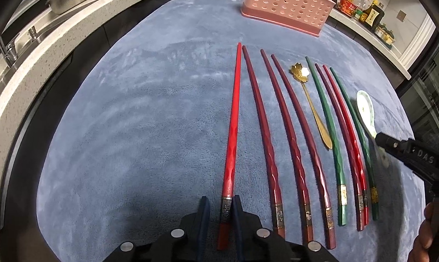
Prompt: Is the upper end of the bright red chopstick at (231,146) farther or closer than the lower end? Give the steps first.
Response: Ends: upper (239,42); lower (221,250)
Axis, lower to upper (right, down, forward): [0.11, -0.85, 0.51]
Result: farther

